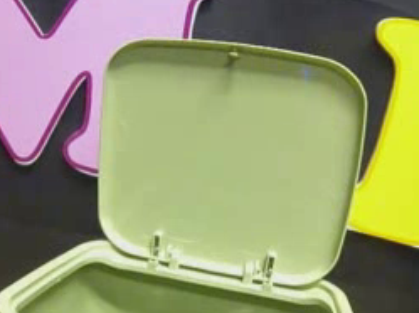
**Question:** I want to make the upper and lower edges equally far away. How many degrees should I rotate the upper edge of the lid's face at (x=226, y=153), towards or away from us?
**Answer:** turn it away from us by 5 deg

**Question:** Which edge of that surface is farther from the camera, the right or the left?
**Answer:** the left edge

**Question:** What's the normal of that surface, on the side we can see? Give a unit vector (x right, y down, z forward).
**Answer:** x=-0.20, y=0.09, z=-0.97

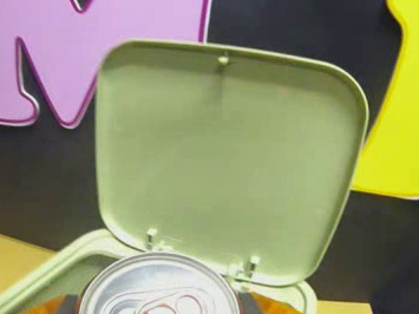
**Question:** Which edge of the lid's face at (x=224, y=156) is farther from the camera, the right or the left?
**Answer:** the left edge

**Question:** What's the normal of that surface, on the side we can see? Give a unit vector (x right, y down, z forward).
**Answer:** x=-0.35, y=0.36, z=-0.87

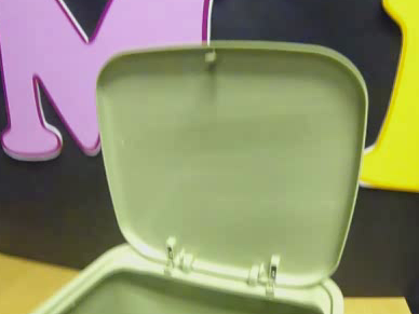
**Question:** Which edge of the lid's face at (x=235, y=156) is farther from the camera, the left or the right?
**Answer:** the left edge

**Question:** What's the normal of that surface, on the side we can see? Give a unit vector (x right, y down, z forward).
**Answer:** x=-0.39, y=0.34, z=-0.85

